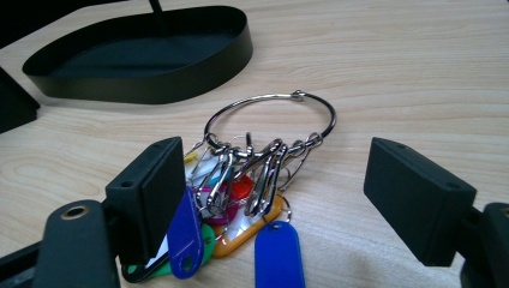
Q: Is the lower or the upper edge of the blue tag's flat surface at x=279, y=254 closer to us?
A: the lower edge
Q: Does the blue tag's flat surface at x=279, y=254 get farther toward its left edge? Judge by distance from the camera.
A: yes
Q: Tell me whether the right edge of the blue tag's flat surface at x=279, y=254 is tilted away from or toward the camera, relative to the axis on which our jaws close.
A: toward the camera
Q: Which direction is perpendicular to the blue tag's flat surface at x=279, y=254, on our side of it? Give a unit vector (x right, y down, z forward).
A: (-0.27, -0.68, -0.68)
